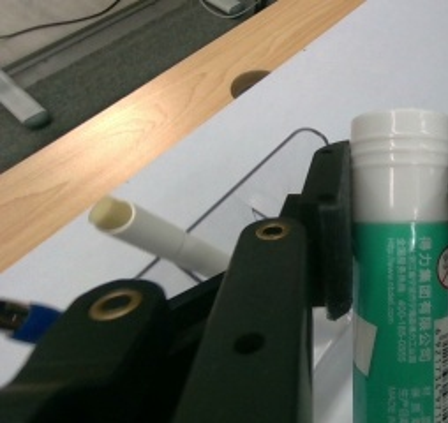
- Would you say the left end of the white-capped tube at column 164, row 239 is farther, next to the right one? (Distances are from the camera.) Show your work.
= Ends: left column 95, row 205; right column 224, row 269
Axis, right to left (right, down, forward): x=-0.68, y=-0.47, z=-0.56
Result: no
